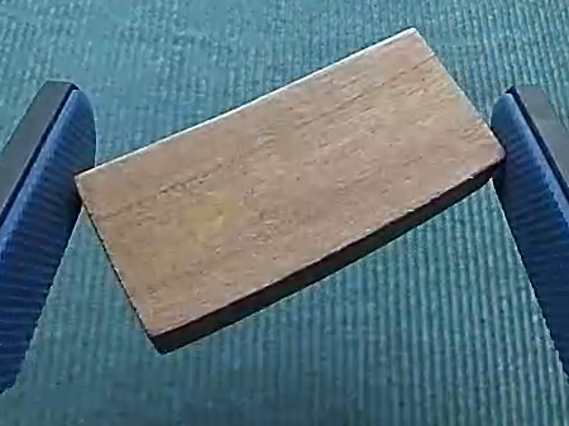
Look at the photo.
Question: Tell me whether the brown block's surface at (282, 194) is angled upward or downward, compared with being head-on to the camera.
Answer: up

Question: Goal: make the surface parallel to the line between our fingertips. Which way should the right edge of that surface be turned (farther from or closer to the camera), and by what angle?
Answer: turn it closer to the camera by 3 degrees

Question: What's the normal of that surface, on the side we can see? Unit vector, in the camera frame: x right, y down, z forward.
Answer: (0.06, -0.37, -0.93)

